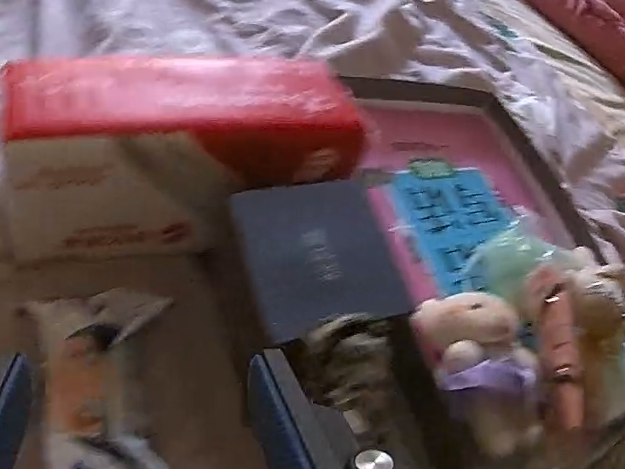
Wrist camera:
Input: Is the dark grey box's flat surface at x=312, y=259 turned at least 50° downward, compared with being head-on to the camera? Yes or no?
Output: No.
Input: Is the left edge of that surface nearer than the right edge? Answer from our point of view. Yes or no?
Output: Yes.
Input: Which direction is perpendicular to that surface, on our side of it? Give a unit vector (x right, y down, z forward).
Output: (0.32, -0.55, -0.77)
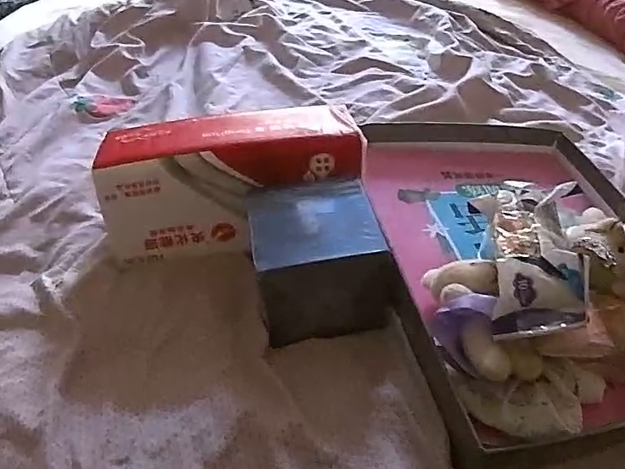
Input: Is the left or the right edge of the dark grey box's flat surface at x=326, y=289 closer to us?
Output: Left.
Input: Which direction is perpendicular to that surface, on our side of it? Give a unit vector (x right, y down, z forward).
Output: (0.18, 0.54, -0.82)
